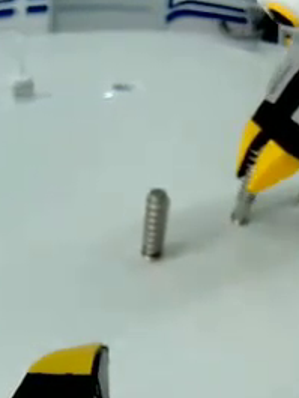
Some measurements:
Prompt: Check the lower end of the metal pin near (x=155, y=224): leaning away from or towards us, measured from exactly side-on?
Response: away

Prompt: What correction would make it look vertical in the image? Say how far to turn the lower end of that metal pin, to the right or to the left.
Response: turn it 6 degrees right

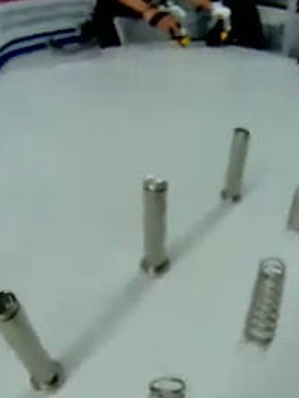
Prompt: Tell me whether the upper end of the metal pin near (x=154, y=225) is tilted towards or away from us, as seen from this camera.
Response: towards

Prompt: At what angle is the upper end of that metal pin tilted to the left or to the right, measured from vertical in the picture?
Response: 0 degrees

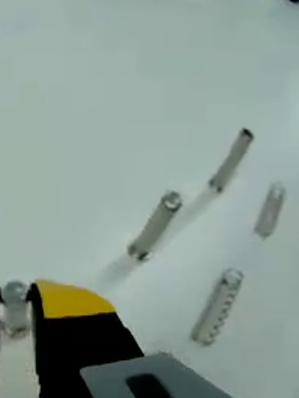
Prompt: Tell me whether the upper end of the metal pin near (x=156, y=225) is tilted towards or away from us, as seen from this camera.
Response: towards

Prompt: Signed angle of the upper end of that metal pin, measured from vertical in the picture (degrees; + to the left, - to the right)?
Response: -33

